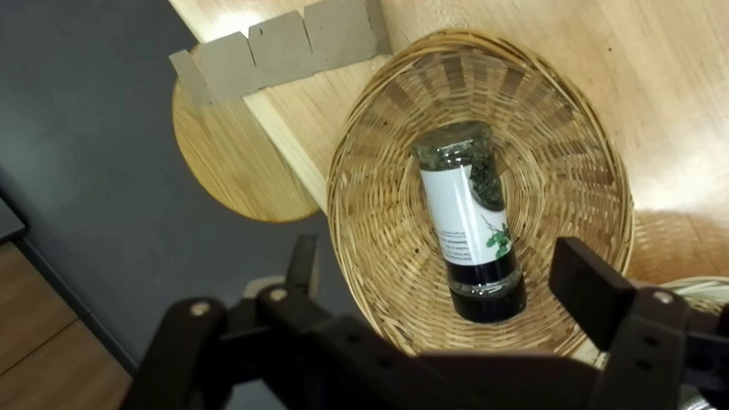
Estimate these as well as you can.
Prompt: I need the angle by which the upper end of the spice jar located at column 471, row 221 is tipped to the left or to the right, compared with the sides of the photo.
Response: 14 degrees left

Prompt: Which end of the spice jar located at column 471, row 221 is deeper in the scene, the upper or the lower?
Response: Lower

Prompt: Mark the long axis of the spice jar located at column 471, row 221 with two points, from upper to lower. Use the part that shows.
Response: column 446, row 125 and column 496, row 321

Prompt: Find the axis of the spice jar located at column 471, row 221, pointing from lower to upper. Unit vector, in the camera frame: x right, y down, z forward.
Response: x=-0.30, y=-0.91, z=-0.30

